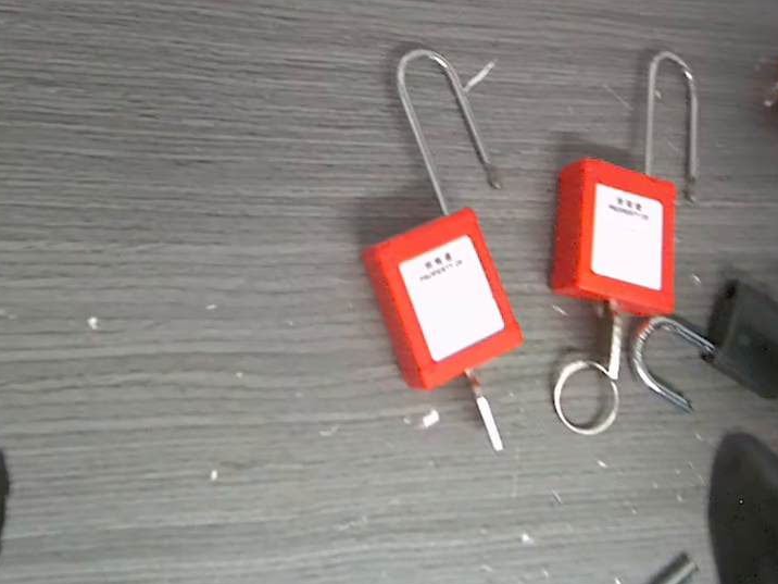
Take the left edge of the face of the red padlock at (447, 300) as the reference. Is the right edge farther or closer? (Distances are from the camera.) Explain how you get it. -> Normal (right, down, forward): x=0.28, y=-0.06, z=-0.96
Result: farther
